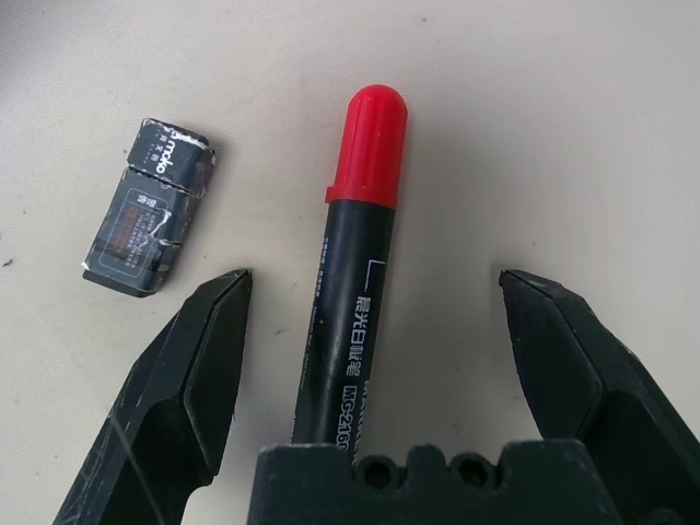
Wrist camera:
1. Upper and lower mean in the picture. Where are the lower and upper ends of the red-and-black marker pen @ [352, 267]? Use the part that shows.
[324, 450] and [380, 85]
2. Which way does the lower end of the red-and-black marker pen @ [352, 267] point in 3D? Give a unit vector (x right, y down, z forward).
(-0.15, 0.99, -0.08)
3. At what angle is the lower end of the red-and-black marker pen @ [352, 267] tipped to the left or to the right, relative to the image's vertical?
To the left by 9°
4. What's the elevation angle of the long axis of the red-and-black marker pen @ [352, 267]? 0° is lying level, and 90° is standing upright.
4°
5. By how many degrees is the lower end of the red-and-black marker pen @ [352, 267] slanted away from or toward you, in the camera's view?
Toward me by 5°
